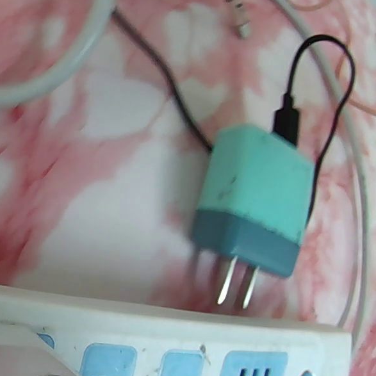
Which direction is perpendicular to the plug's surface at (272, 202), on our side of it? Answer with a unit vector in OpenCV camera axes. (0.52, -0.11, -0.85)
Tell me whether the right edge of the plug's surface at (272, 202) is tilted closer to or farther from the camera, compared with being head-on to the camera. farther
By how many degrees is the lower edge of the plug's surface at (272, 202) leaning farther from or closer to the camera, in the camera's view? closer by 6°
